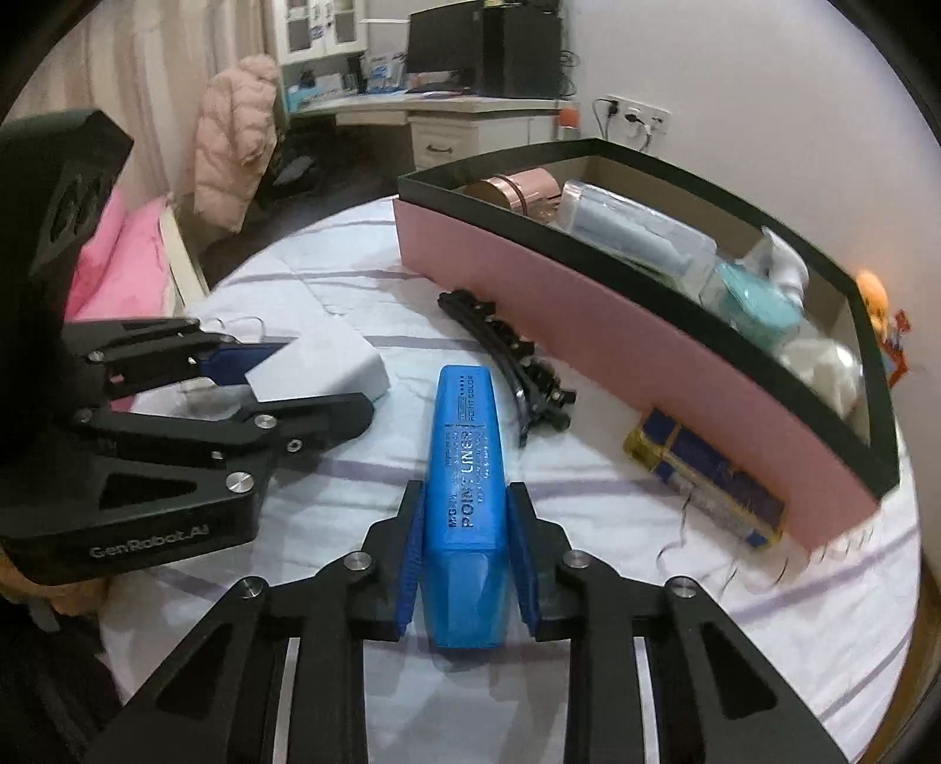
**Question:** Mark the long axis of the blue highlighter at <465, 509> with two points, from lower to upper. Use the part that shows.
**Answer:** <463, 650> and <466, 365>

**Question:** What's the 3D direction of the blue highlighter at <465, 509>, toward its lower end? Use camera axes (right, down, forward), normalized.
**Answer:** [0.00, 0.76, -0.65]

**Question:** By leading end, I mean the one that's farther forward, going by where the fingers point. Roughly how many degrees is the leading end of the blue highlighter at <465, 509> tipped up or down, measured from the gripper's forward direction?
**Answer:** up by 38°

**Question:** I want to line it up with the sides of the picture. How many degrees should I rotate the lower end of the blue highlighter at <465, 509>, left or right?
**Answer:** turn it right by 1°

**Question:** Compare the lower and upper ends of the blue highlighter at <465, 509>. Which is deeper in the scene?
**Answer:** the upper end

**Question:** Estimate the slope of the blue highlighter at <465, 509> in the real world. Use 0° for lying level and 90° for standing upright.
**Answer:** 0°

